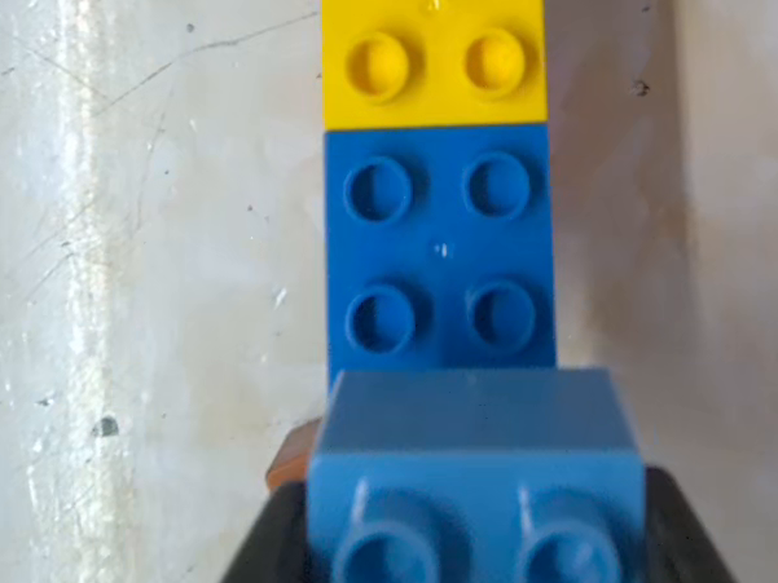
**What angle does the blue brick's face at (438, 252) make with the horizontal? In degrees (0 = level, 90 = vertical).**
4°

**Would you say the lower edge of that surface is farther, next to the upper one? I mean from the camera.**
yes

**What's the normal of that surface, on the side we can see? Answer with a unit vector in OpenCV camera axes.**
[-0.03, 0.22, -0.98]

